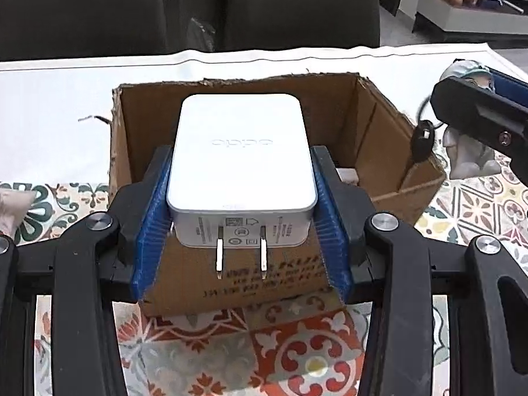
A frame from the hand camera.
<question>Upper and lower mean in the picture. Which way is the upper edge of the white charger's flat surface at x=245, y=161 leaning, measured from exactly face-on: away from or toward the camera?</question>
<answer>Away from the camera</answer>
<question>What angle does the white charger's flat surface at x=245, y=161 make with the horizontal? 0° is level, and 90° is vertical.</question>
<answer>8 degrees</answer>
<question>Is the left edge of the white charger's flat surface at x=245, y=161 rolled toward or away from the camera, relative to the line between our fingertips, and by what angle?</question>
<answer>0 degrees</answer>
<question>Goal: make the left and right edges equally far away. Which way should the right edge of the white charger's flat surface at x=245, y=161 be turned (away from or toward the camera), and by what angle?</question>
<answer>Turn it 2 degrees toward the camera</answer>
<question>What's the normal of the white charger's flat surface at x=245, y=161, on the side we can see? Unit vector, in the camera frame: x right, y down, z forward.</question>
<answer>x=0.06, y=-0.51, z=-0.86</answer>
